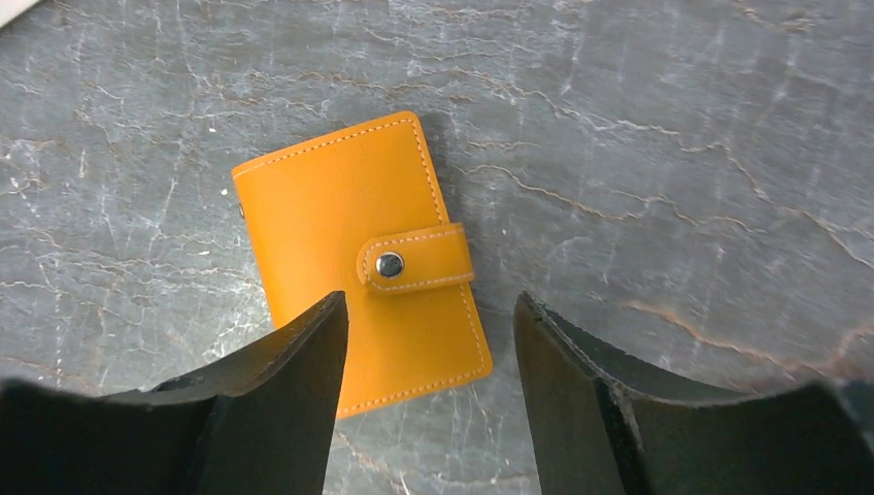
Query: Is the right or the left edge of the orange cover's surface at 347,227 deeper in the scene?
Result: the left edge
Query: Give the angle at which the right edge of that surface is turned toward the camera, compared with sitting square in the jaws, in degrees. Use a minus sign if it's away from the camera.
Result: 5
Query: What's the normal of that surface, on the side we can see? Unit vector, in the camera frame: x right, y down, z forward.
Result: x=-0.08, y=0.04, z=-1.00
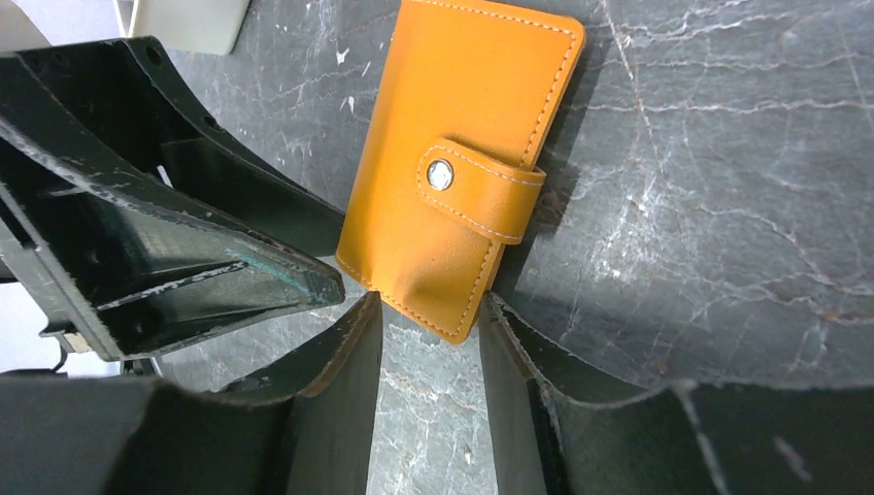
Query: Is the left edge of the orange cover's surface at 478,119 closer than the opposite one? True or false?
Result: false
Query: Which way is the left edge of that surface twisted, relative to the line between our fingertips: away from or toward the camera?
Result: away from the camera
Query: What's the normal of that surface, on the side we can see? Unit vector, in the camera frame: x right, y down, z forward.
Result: x=-0.56, y=0.09, z=-0.82
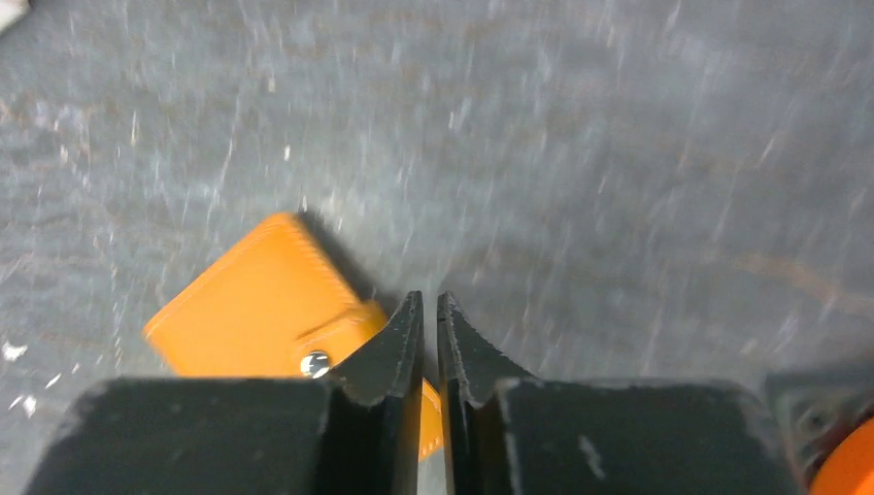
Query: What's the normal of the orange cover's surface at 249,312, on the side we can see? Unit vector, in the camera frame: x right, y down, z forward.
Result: x=-0.22, y=0.05, z=-0.98
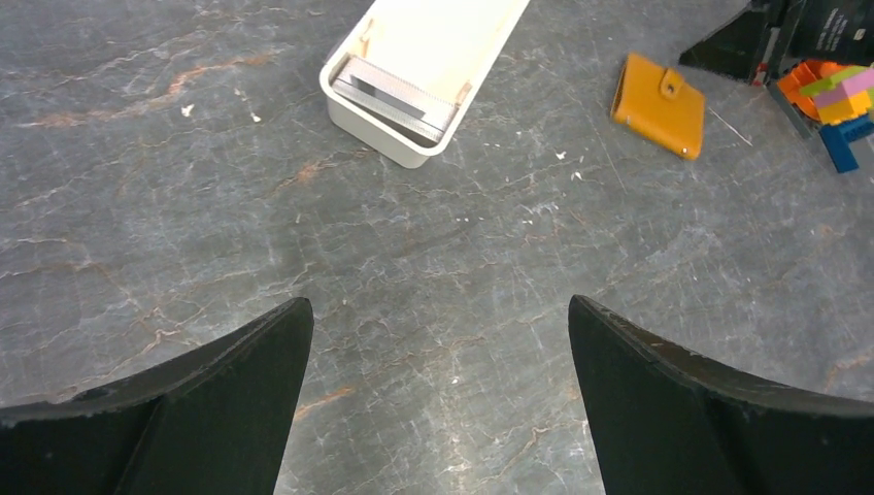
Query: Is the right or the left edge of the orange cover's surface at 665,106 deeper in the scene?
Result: the right edge
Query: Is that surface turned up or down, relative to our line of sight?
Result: up
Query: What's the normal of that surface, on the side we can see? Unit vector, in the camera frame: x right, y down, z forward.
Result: x=0.29, y=-0.20, z=-0.94
